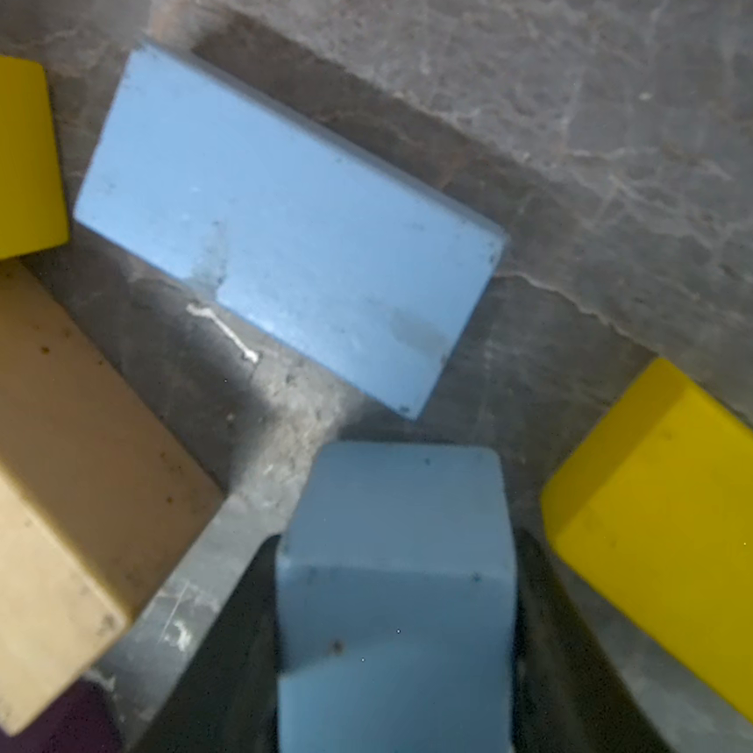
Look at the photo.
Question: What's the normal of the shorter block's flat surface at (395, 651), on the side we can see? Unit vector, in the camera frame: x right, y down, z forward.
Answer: [-0.10, 0.35, -0.93]

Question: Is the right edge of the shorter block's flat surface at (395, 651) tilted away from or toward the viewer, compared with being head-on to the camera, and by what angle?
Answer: toward by 5°

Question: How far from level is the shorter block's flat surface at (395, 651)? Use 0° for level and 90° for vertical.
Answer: 5°

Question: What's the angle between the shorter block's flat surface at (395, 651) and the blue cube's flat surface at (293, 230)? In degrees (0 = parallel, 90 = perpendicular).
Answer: 5°

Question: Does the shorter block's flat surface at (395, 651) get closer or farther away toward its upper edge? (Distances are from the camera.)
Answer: closer

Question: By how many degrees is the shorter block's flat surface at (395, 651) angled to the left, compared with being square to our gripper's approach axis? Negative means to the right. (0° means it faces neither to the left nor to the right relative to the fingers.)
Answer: 4

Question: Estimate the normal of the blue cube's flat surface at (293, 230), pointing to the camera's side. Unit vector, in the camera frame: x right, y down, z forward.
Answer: [-0.19, 0.36, -0.91]

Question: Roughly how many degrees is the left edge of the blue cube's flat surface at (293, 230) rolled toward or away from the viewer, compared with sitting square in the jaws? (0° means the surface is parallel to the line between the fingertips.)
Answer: away by 9°

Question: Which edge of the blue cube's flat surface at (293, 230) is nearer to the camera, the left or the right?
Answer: right

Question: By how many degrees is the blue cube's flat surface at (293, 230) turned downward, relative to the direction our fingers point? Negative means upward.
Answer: -19

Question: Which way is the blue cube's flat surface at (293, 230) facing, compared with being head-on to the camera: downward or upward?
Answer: down

